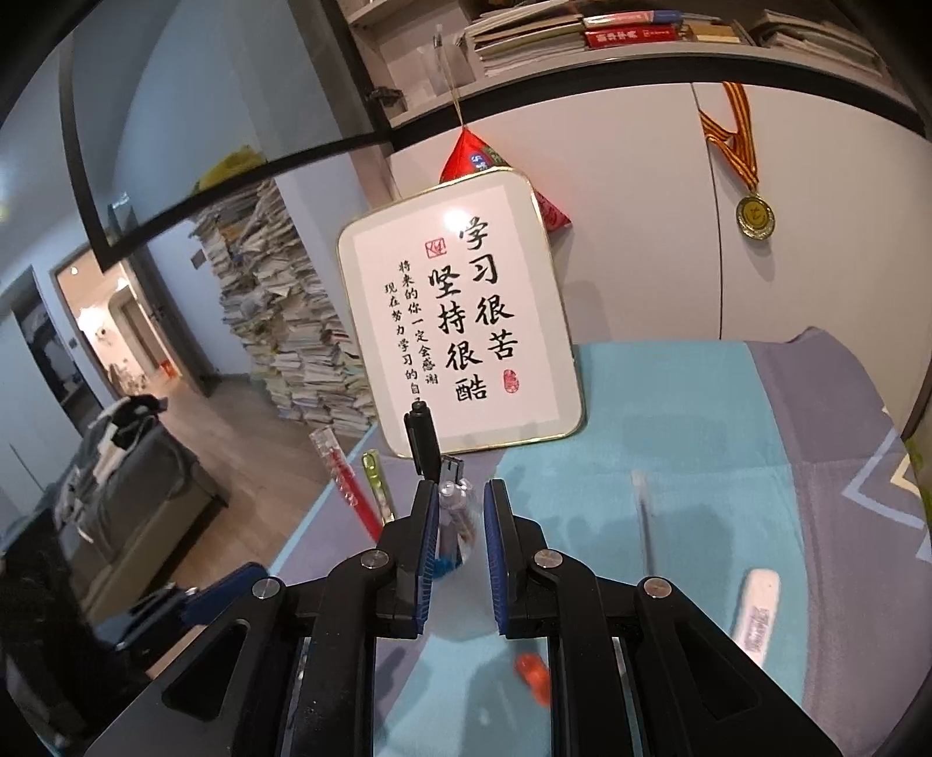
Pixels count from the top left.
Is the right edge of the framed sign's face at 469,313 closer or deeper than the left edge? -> closer
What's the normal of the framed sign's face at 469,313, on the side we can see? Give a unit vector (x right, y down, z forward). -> [-0.25, 0.18, -0.95]
